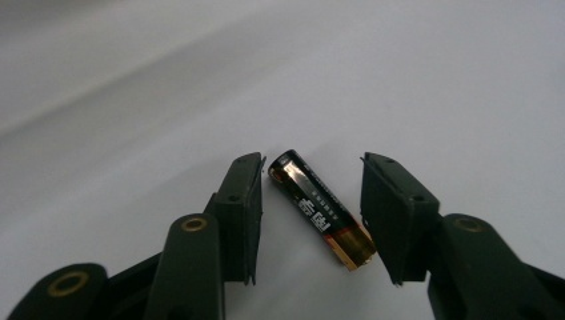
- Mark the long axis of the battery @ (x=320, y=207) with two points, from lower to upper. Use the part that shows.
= (x=368, y=261) and (x=277, y=158)
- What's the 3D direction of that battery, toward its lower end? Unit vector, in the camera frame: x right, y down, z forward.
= x=0.64, y=0.73, z=-0.23
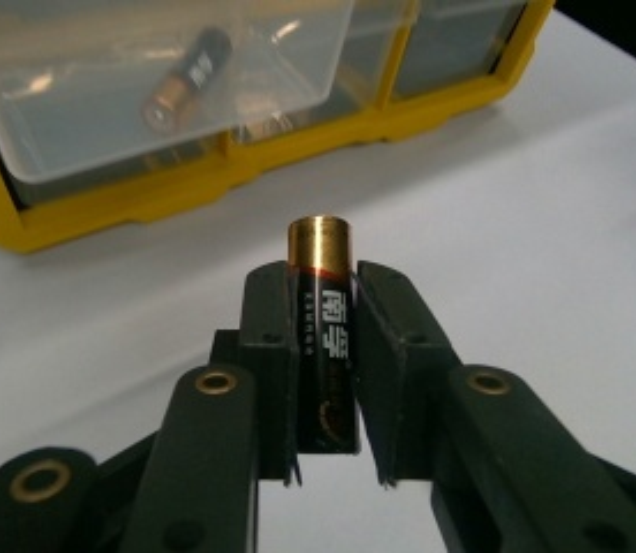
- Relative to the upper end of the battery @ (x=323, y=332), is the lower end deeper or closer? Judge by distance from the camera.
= Closer
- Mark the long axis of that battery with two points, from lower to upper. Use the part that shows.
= (x=329, y=453) and (x=316, y=217)
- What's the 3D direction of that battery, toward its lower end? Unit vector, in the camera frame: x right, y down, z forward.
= x=0.05, y=0.97, z=-0.24
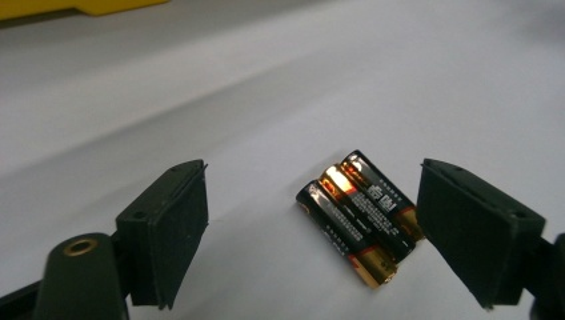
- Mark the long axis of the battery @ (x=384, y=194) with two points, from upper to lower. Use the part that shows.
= (x=348, y=155) and (x=425, y=236)
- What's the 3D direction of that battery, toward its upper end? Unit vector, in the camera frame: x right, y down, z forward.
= x=-0.60, y=-0.72, z=0.34
